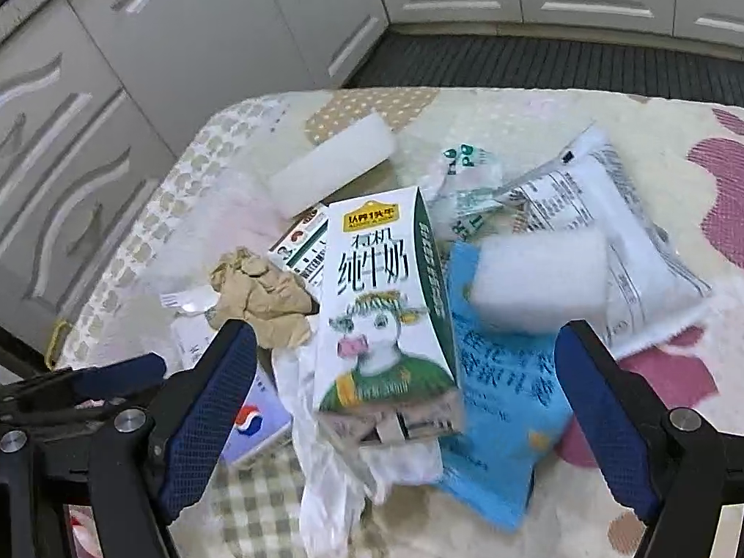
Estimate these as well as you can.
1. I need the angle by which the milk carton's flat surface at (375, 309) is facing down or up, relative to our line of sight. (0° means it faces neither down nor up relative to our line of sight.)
Up by 42 degrees.
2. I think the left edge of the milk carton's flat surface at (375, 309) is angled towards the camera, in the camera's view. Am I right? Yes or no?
No.
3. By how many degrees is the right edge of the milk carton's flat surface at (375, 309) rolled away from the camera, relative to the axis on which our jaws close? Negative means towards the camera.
-14
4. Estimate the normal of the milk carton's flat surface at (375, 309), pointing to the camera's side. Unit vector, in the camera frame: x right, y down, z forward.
(-0.28, -0.69, -0.66)
